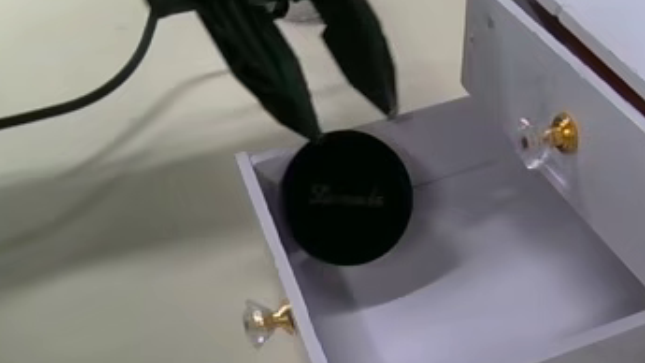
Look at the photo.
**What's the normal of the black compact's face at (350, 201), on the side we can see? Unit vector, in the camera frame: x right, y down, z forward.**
x=0.04, y=-0.01, z=-1.00

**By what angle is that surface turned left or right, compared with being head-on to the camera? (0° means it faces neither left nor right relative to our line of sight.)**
4° right

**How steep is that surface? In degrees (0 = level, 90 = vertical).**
50°

